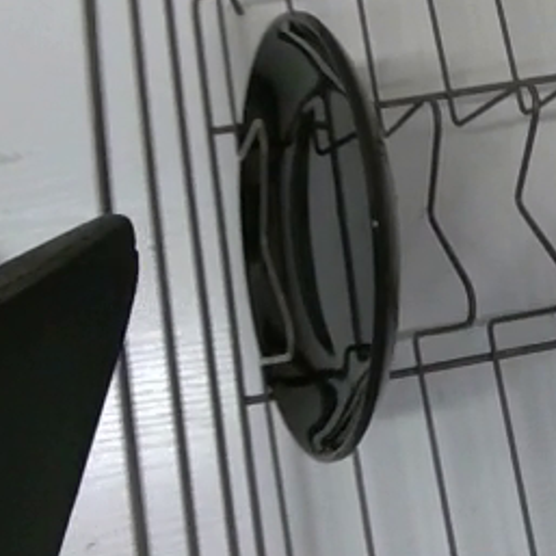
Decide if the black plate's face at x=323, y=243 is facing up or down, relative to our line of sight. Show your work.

Normal (right, down, forward): x=-0.94, y=0.12, z=-0.31
Result: Down.

